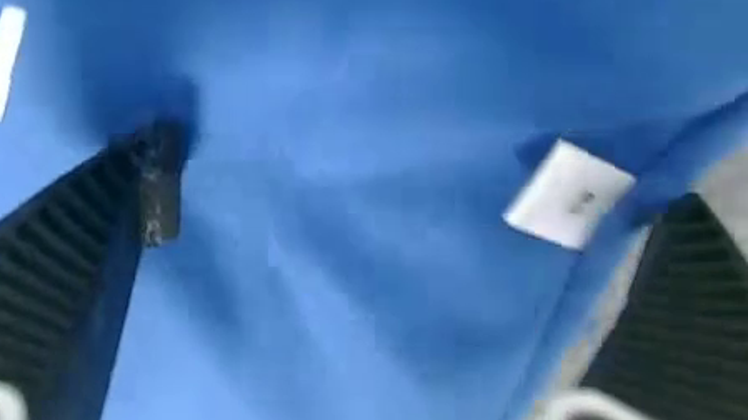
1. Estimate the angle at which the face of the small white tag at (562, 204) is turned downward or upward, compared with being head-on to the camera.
37 degrees down
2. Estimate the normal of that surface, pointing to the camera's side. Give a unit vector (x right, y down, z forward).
(0.04, 0.60, -0.80)
